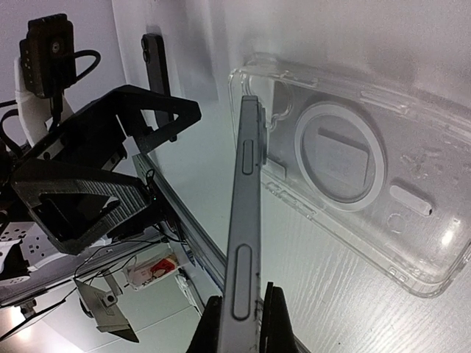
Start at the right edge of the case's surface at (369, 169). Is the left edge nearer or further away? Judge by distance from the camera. further away
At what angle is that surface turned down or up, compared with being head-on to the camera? down by 23 degrees
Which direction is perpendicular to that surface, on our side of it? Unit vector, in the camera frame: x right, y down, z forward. x=-0.83, y=0.36, z=-0.42
